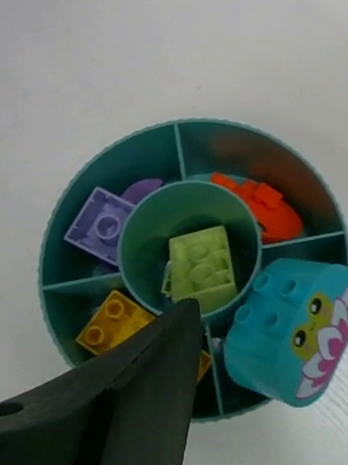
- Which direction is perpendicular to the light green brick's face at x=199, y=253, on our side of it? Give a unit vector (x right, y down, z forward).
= (-0.39, -0.44, -0.81)
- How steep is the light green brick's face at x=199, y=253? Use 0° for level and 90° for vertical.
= 18°
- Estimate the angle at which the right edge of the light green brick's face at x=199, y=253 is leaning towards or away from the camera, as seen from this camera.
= Towards the camera by 23°
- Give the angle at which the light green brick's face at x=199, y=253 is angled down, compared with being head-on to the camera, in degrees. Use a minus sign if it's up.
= -26
